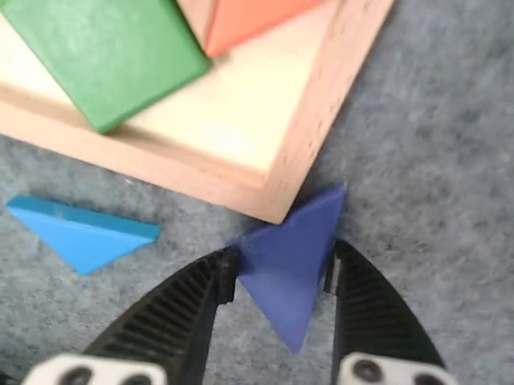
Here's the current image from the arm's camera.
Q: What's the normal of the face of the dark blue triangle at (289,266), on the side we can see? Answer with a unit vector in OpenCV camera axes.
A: x=-0.16, y=0.52, z=-0.84
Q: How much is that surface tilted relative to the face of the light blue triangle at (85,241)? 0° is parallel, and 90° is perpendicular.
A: 6°
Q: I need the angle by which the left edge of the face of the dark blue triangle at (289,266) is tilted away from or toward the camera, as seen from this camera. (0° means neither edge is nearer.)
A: 7° away from the camera
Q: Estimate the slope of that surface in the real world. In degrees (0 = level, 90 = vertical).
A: 6°
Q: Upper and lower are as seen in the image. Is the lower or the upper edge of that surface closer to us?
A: The upper edge
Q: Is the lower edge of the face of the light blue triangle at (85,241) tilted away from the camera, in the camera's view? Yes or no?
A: Yes
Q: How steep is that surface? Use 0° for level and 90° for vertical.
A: 2°
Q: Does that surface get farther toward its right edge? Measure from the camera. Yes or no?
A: No
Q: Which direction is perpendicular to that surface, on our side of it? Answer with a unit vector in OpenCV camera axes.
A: x=-0.07, y=0.57, z=-0.82
